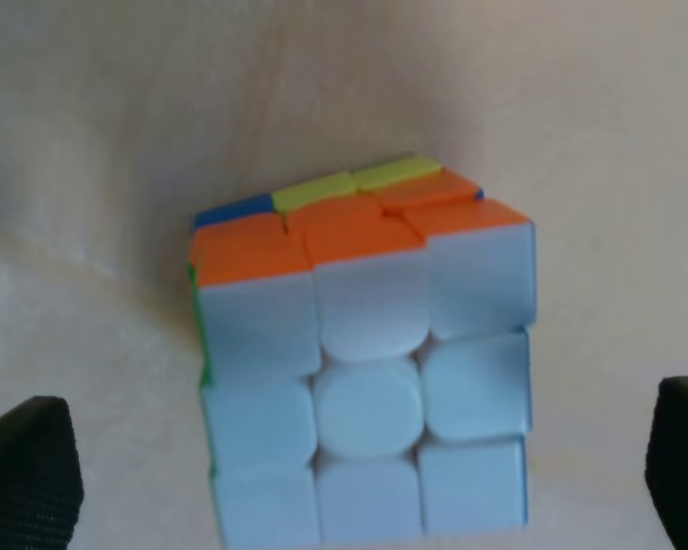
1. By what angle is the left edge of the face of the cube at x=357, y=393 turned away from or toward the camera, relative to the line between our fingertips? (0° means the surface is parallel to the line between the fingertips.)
4 degrees toward.
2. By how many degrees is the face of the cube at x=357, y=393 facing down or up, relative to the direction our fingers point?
5 degrees up.
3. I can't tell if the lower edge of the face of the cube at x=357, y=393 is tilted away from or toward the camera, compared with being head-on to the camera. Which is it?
Away.
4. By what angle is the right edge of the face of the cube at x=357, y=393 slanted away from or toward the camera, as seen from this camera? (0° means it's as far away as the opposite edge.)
7 degrees away.
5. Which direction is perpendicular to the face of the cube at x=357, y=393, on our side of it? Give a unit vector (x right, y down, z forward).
(0.09, 0.32, -0.94)
